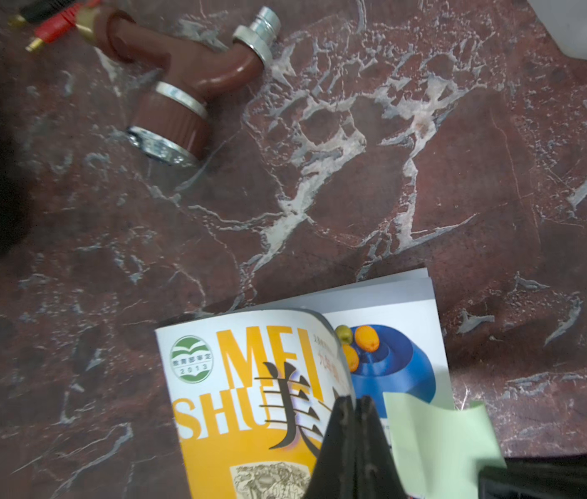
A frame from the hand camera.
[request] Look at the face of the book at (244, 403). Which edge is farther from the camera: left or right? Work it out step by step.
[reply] Normal (right, down, forward): x=-0.38, y=0.11, z=-0.92
Result: left
